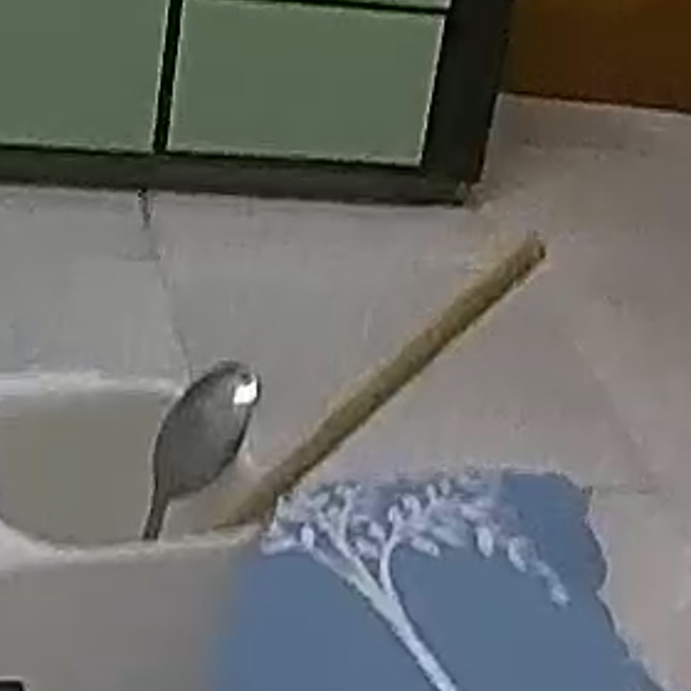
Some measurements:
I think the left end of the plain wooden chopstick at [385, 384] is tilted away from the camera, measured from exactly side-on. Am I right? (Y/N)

Y

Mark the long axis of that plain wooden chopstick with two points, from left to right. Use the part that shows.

[226, 526] and [540, 238]

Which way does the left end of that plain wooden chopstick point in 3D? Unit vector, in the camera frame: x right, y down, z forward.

[-0.65, 0.61, 0.45]

